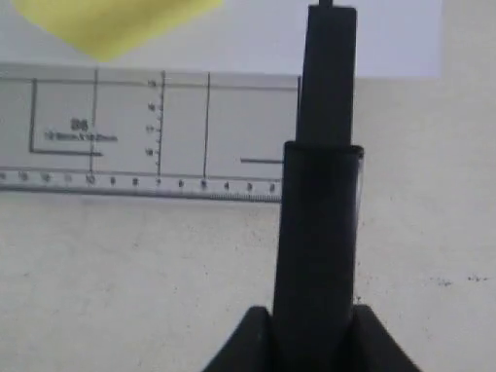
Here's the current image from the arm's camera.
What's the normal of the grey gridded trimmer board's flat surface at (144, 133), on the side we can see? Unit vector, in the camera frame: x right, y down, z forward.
(-0.20, -0.07, -0.98)
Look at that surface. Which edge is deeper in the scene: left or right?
the left edge
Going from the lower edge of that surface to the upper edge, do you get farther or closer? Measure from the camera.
farther
